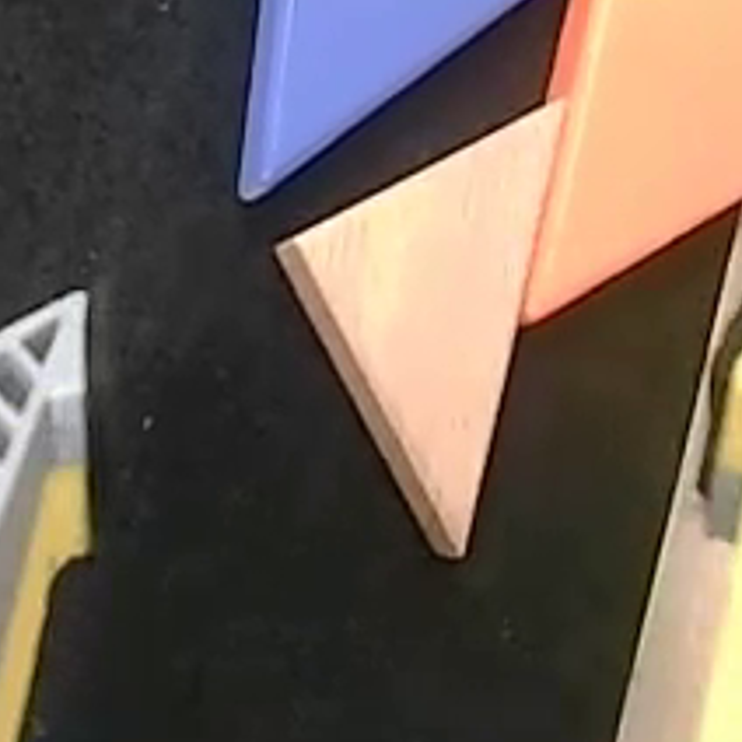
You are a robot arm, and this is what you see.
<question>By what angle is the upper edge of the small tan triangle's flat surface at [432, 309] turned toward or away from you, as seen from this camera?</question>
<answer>Toward by 1°.</answer>
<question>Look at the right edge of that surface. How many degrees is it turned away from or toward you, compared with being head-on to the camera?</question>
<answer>Away by 27°.</answer>
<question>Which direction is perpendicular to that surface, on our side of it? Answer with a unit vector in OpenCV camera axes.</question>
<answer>[0.43, 0.05, -0.90]</answer>
